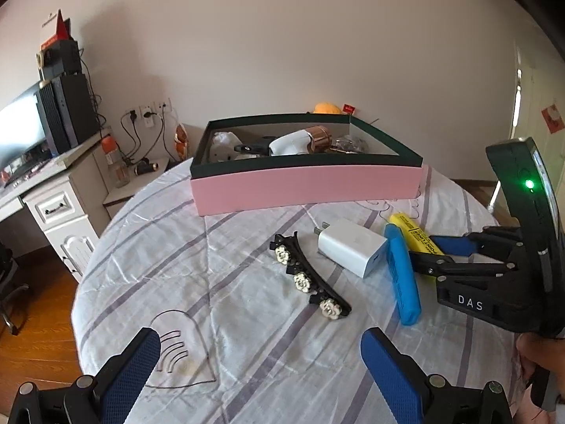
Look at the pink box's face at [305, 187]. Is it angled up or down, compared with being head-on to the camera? down
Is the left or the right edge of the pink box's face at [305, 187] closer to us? the left edge
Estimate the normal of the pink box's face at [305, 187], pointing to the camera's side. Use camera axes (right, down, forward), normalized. [0.17, 0.52, -0.84]
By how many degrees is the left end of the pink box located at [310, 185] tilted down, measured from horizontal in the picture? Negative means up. 4
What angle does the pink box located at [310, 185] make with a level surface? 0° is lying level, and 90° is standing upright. 1°
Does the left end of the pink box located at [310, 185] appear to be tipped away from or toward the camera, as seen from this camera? toward the camera
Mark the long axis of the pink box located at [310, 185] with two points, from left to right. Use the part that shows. [193, 200] and [428, 182]
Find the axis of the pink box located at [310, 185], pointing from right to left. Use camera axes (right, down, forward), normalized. [-0.99, 0.11, -0.13]
